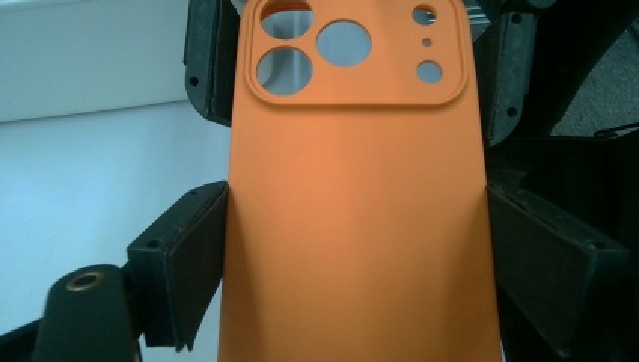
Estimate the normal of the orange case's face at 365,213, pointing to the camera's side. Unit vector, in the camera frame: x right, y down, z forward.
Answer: [0.00, -0.20, -0.98]
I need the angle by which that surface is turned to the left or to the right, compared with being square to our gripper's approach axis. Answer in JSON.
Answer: {"direction": "none", "degrees": 0}
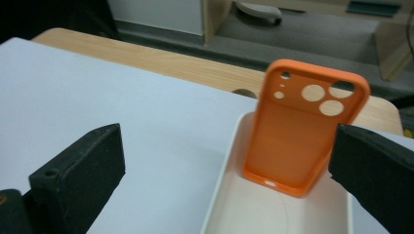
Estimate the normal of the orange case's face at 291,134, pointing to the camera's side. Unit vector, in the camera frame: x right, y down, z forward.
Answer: [-0.34, 0.59, -0.73]
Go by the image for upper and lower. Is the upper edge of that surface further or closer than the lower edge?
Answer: Closer
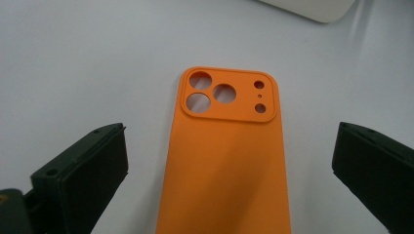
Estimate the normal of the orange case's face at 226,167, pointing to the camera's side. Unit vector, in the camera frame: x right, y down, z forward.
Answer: [0.04, -0.43, -0.90]
